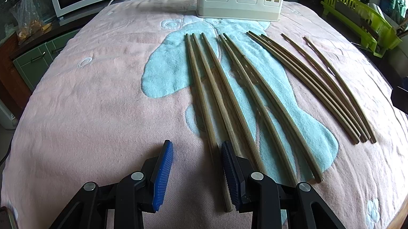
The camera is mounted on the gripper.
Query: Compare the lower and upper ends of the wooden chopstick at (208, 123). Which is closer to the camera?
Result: The lower end.
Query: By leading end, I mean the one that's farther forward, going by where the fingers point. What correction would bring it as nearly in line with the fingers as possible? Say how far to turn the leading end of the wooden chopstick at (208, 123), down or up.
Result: Turn it down by 36 degrees.
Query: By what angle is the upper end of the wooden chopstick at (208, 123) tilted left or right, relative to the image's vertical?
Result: Left by 14 degrees.
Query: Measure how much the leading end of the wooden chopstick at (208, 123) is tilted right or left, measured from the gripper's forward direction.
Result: Left by 12 degrees.
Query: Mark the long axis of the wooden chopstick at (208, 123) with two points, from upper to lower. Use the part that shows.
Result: (185, 34) and (228, 212)
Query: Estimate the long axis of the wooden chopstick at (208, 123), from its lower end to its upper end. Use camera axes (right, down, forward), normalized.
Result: [-0.19, -0.81, 0.55]
